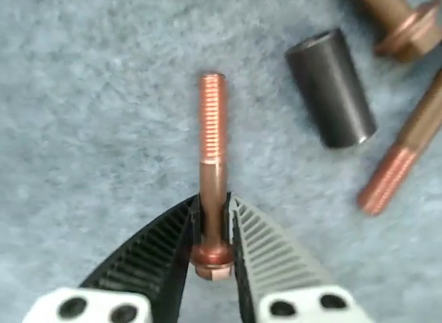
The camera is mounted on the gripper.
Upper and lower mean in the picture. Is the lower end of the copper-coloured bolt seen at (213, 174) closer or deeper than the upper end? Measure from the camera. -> Deeper.
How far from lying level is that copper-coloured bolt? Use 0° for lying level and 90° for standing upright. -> 2°.
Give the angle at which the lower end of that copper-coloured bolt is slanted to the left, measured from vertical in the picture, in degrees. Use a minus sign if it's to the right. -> 1
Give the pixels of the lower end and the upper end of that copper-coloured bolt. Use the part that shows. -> (211, 279) and (215, 72)
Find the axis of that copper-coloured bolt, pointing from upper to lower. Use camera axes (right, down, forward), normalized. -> [-0.02, 0.95, 0.31]
